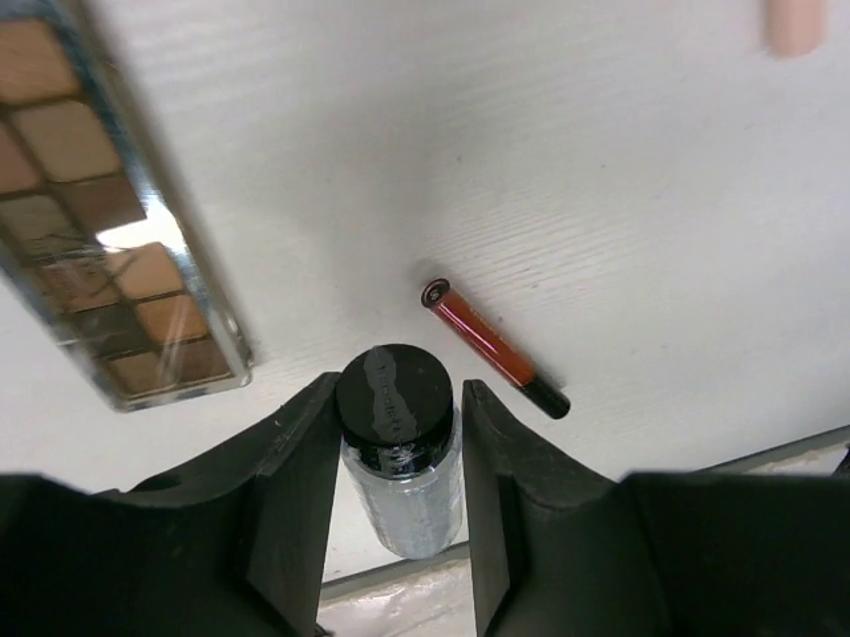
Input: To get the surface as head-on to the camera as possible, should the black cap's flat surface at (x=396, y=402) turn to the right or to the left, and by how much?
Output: turn it right by 6°
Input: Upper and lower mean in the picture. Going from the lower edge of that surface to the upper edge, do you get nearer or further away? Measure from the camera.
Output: further away
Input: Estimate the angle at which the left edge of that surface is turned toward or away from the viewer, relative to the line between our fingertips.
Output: away by 3°
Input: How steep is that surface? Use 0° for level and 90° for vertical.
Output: 82°
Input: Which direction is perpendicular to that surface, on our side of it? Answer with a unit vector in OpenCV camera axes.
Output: [-0.04, -0.64, -0.77]
